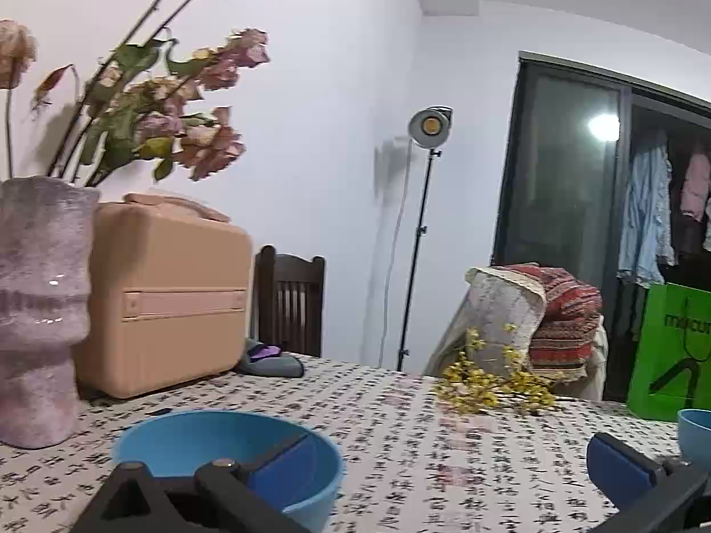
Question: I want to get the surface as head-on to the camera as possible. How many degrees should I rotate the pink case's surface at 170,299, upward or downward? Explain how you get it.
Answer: Normal (right, down, forward): x=0.93, y=0.12, z=-0.34
Result: Turn it 10 degrees upward

